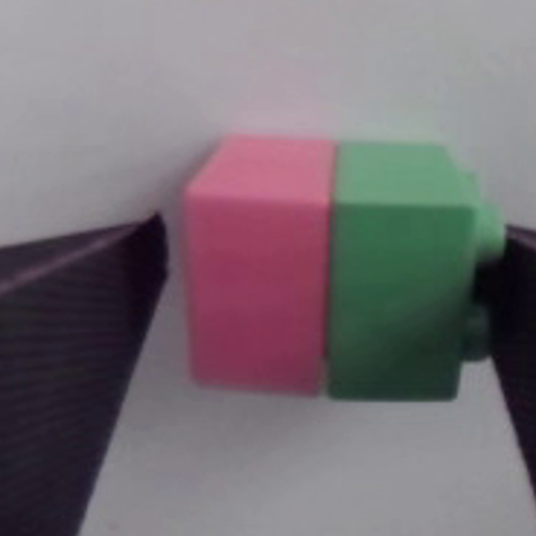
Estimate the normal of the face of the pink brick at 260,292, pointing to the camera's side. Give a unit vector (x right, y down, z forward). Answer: (-0.14, 0.41, -0.90)
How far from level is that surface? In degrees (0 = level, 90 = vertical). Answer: 0°
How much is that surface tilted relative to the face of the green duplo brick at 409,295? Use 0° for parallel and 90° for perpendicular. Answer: 1°
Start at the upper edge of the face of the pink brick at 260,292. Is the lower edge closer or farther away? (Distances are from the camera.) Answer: farther away
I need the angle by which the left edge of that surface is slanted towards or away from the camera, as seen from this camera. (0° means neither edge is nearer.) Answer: 9° away from the camera
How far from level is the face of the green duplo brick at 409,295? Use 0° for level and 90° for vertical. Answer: 1°
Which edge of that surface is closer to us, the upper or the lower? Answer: the upper edge
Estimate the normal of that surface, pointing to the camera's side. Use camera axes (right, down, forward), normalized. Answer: (-0.13, 0.40, -0.91)
